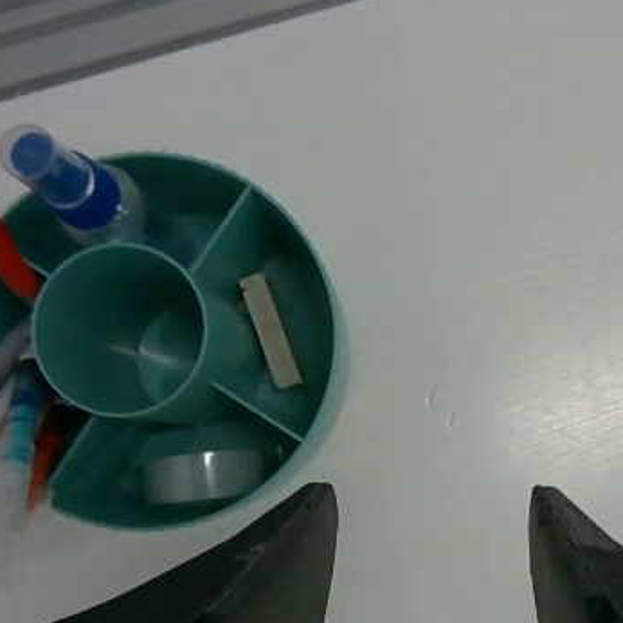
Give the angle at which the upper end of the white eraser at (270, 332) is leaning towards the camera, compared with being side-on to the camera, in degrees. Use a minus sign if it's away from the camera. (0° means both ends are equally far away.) -14
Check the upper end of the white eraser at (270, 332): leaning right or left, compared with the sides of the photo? Left.
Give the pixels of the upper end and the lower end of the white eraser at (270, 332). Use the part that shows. (251, 274) and (289, 387)
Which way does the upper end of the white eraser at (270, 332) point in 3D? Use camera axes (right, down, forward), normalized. (-0.31, -0.92, 0.25)
